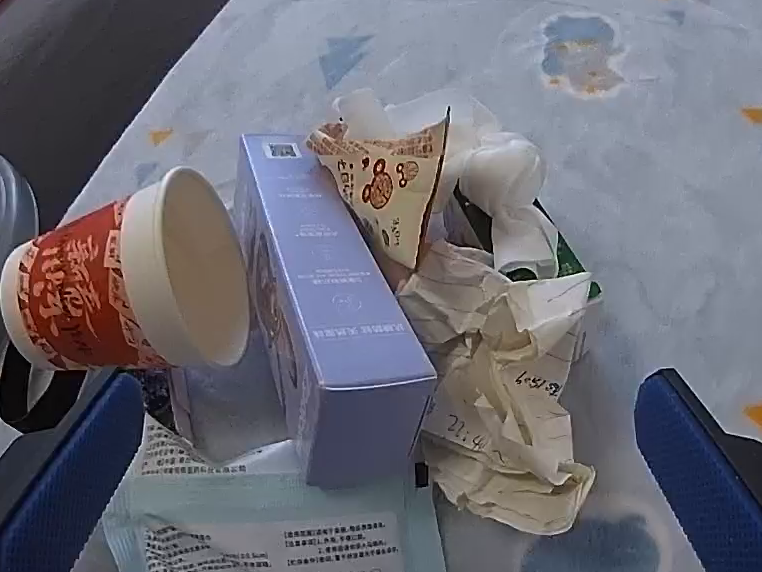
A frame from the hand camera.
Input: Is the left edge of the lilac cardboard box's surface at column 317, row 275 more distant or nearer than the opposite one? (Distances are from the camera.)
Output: Nearer
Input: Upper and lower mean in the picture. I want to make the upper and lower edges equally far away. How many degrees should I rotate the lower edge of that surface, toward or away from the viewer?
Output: Turn it 54 degrees away from the viewer
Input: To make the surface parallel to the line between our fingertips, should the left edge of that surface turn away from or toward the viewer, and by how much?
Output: Turn it 9 degrees away from the viewer
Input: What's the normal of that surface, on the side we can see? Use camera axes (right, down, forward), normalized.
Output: (0.16, -0.79, -0.59)
